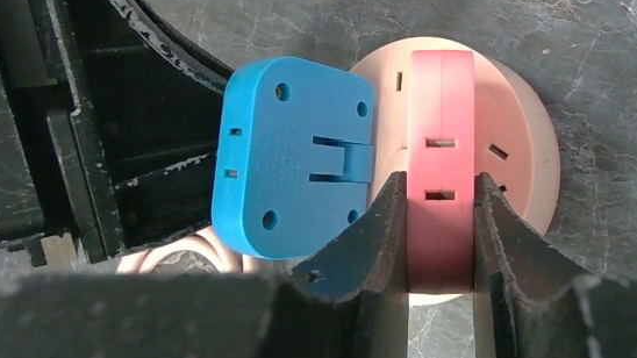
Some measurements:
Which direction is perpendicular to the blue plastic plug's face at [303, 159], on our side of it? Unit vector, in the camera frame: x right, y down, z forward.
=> (0.69, 0.02, -0.73)
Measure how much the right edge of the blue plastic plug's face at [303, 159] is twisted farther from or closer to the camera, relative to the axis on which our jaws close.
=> farther from the camera by 58 degrees
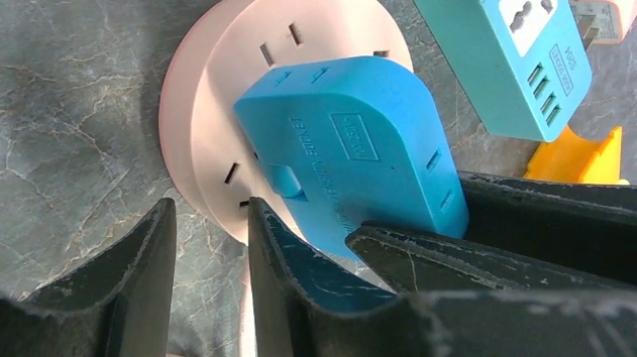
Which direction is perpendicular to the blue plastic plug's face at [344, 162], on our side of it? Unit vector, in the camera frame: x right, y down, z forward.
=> (-0.48, 0.65, -0.59)
